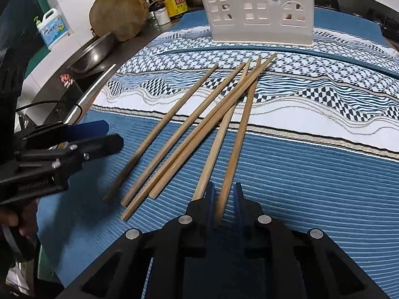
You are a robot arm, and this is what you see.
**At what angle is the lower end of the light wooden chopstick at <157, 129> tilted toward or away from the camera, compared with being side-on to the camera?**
toward the camera by 17°

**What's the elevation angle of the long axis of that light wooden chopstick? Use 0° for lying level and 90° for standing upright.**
0°

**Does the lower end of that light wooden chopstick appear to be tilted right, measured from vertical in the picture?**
nope

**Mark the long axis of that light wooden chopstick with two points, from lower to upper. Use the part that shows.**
<106, 201> and <217, 64>

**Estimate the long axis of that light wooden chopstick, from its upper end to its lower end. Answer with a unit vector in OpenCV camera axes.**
[-0.56, 0.78, -0.27]

